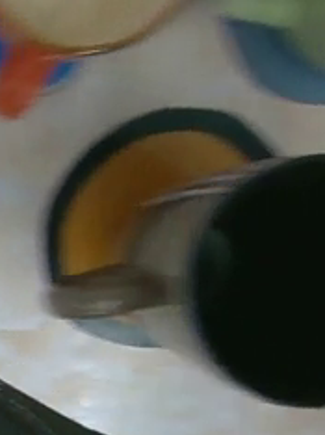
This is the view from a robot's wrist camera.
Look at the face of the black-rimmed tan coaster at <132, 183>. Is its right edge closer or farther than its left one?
Farther.
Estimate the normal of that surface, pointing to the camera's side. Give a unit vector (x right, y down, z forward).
x=0.38, y=0.02, z=-0.93
